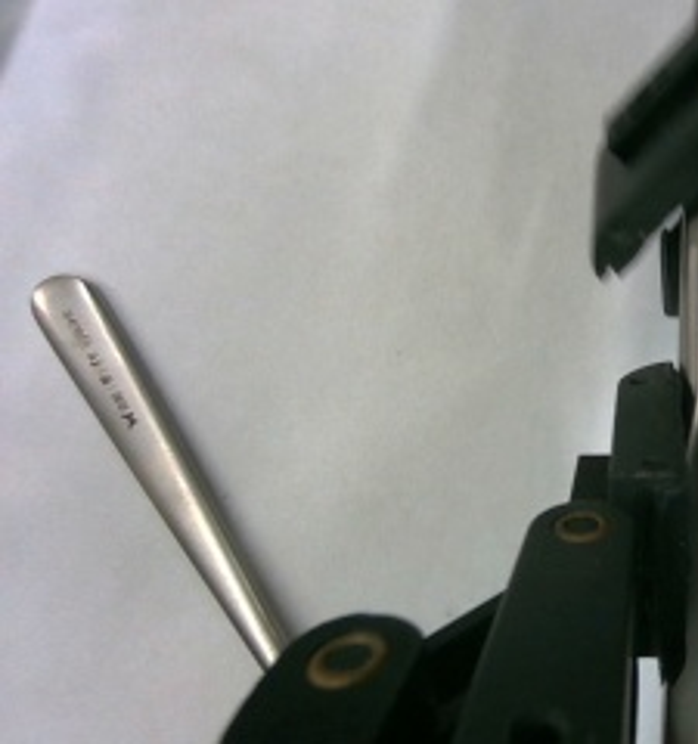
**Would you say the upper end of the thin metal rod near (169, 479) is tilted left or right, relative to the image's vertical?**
left

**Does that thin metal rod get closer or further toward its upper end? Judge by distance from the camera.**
further

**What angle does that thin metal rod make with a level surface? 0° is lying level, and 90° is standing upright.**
1 degree

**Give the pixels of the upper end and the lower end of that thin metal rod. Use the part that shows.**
(46, 279) and (279, 659)

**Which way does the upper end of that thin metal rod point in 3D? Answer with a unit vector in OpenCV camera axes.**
(-0.48, -0.85, 0.24)

